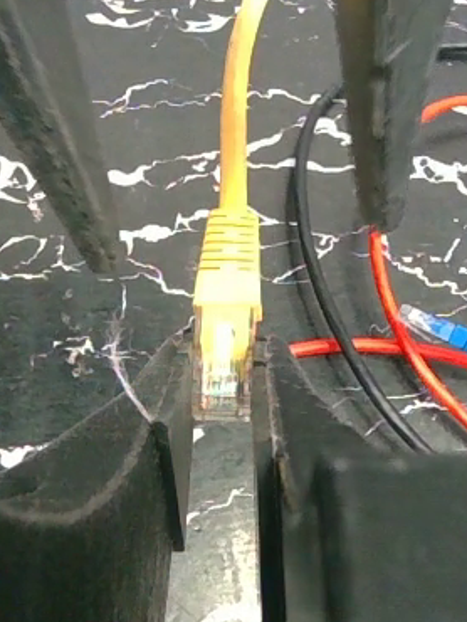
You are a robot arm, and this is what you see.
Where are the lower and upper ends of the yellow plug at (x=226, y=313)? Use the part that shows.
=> (x=218, y=420) and (x=234, y=208)
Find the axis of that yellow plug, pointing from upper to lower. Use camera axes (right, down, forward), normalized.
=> [-0.06, 0.92, -0.38]
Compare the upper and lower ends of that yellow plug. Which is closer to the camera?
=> Lower
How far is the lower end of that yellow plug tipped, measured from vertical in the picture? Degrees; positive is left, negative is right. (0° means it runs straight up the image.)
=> 4
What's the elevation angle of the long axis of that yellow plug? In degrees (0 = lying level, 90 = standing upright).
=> 2 deg
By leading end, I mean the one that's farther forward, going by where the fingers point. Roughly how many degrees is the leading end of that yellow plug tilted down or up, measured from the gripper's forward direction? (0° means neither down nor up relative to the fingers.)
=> Up by 14 deg
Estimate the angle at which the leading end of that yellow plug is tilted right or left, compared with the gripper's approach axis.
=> Right by 4 deg
